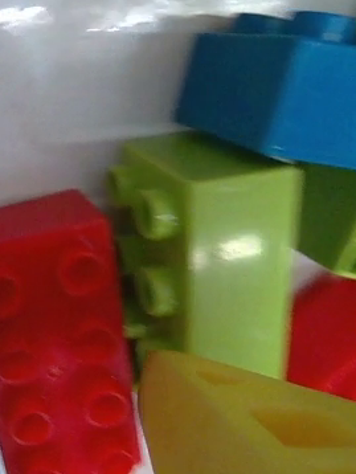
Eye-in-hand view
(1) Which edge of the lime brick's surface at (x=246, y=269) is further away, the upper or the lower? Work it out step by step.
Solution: Normal (right, down, forward): [0.41, 0.41, -0.82]
Result: Lower.
